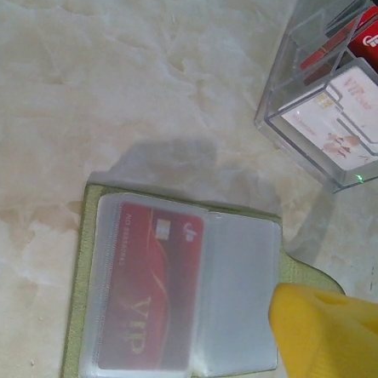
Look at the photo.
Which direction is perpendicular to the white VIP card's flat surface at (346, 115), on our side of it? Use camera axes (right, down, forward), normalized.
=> [-0.03, 0.76, -0.65]
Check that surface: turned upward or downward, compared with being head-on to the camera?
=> Downward.
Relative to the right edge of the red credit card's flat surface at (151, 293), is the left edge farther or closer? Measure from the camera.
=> Closer.
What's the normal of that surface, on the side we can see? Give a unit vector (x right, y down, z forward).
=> [0.60, -0.01, -0.80]
